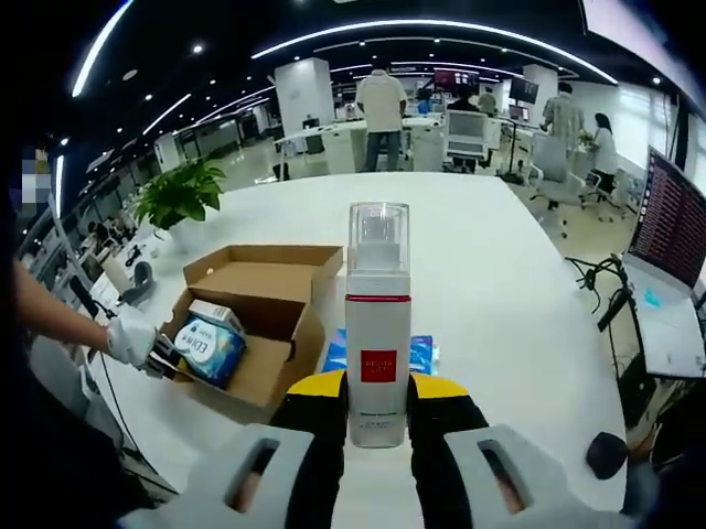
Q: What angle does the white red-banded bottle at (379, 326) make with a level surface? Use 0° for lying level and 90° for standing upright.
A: 45 degrees.
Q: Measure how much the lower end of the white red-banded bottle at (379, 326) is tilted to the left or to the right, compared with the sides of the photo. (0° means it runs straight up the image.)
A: 1 degree left.
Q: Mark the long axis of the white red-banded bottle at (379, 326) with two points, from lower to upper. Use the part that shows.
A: (376, 448) and (380, 202)
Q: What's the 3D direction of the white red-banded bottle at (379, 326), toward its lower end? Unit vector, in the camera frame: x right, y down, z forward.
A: (-0.02, 1.00, -0.08)
